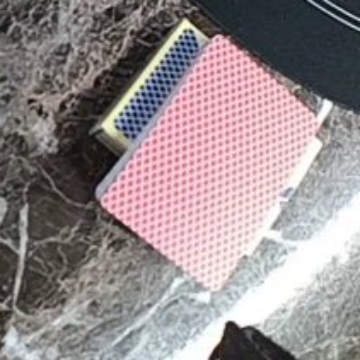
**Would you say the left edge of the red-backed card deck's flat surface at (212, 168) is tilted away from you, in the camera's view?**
no

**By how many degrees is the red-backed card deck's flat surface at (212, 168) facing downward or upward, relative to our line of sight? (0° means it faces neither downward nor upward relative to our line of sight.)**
upward by 3°

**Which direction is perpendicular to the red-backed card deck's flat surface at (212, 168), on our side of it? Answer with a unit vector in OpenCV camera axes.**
[0.36, -0.03, -0.93]

